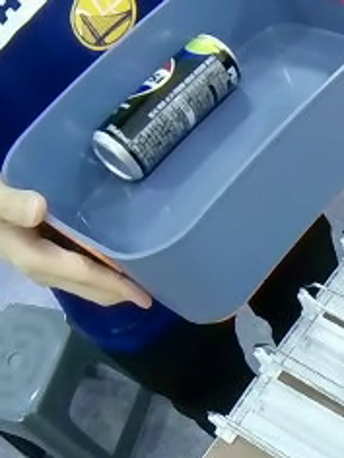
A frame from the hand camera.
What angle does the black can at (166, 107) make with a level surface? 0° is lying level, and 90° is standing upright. 0°
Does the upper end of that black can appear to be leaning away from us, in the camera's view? yes
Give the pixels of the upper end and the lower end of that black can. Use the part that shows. (227, 48) and (108, 169)
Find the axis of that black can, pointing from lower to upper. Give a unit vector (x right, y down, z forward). (0.62, -0.75, 0.24)
